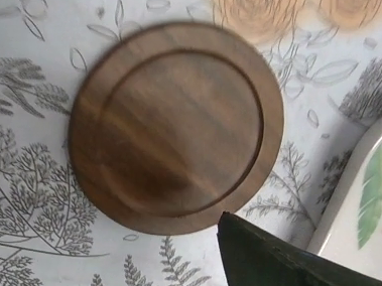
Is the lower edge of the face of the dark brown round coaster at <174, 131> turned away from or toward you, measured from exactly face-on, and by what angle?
15° away from me
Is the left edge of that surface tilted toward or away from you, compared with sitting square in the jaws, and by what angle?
10° toward me
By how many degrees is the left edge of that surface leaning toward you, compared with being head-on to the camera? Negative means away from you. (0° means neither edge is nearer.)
19
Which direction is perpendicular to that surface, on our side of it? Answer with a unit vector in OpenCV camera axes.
(0.35, 0.27, -0.90)
